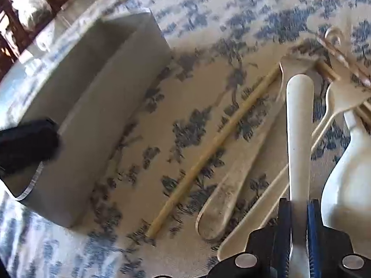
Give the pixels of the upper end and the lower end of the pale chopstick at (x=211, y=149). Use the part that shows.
(x=281, y=65) and (x=147, y=237)
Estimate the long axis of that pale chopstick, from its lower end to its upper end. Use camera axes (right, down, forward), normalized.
[0.63, -0.76, 0.16]
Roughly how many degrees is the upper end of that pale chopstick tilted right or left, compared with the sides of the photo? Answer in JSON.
{"direction": "right", "degrees": 38}
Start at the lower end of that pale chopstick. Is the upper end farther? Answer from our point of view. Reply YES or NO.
YES
